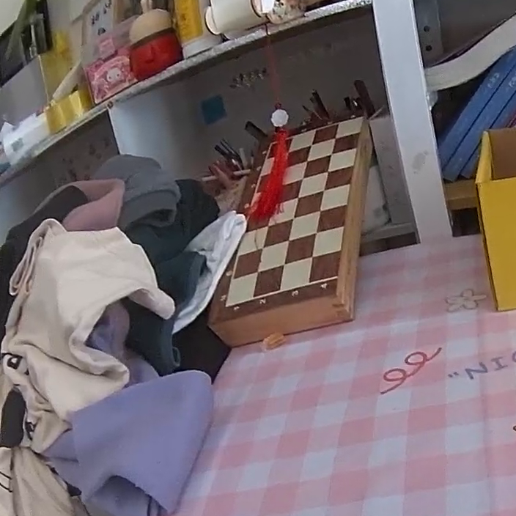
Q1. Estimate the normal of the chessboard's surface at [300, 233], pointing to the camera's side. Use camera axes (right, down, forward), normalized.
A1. x=-0.47, y=-0.62, z=-0.63

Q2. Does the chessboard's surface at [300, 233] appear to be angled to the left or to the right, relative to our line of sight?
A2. Left

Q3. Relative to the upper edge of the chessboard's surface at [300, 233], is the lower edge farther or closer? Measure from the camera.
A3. Closer

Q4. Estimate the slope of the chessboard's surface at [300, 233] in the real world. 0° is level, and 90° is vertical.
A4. 25°

